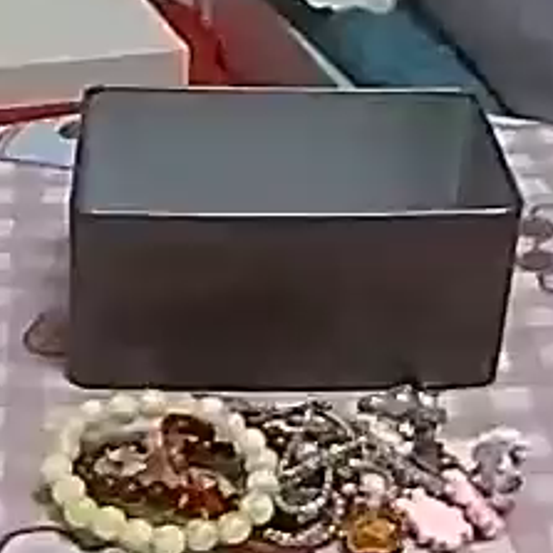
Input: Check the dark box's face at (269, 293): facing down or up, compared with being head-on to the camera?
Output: down
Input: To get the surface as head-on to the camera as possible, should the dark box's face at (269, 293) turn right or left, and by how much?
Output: turn it left by 5°
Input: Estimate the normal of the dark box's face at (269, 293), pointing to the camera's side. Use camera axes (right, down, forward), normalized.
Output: [0.08, 0.50, -0.86]
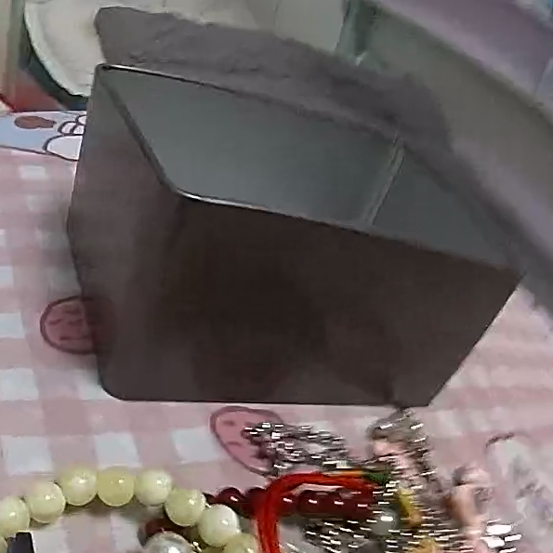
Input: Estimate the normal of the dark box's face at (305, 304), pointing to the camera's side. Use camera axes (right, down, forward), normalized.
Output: [0.37, 0.63, -0.68]
